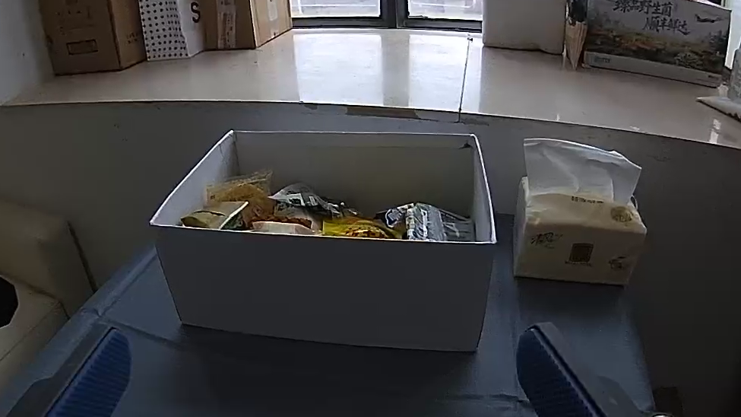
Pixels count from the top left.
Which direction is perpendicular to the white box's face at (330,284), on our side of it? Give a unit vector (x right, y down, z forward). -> [-0.11, 0.53, -0.84]
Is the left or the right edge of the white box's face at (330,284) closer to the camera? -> Right.
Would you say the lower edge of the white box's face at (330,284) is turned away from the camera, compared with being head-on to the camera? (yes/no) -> Yes.
